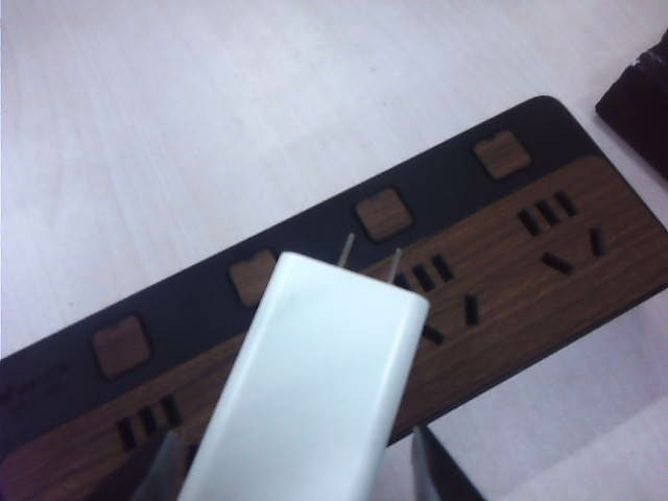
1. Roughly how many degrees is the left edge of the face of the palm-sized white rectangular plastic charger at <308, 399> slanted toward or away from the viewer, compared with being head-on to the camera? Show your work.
Normal (right, down, forward): x=-0.09, y=-0.36, z=-0.93
Result: 8 degrees away
